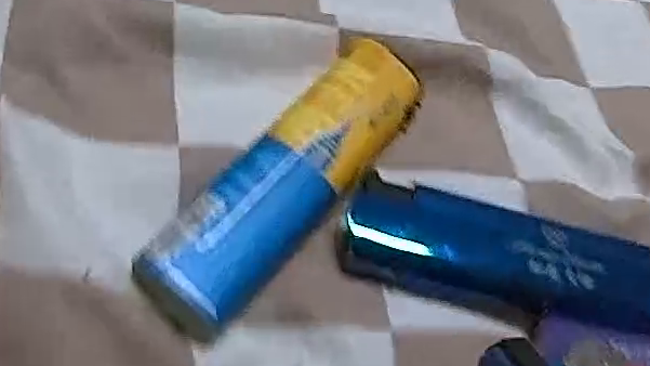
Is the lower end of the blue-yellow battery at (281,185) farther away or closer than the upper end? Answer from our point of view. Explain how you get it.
Ends: lower (161,310); upper (397,58)
Axis, upper to lower (right, down, forward): (-0.54, 0.62, -0.57)
Result: closer
